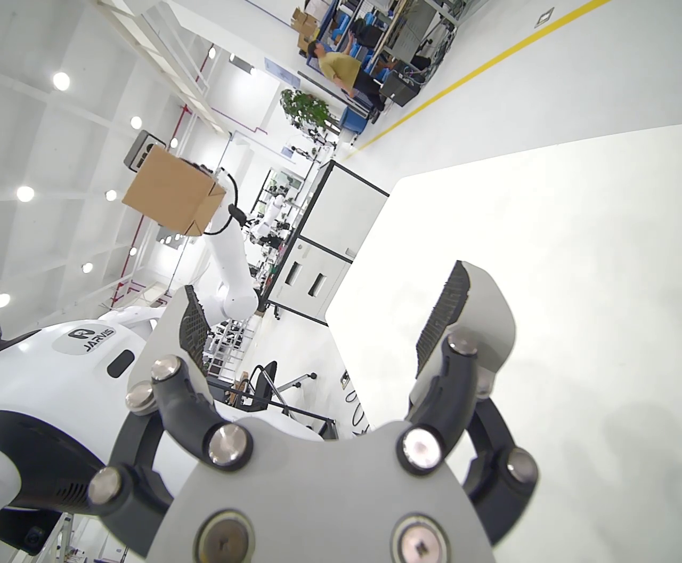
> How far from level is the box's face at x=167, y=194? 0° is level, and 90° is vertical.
89 deg
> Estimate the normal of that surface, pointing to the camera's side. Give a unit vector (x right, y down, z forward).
x=0.26, y=0.22, z=-0.94
